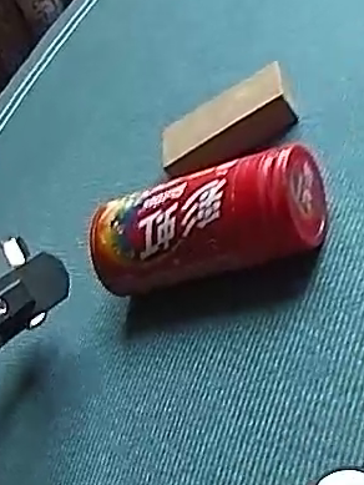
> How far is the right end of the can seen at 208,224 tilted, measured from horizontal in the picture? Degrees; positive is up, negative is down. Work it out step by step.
Ends: right 326,188; left 91,260
Result: 17
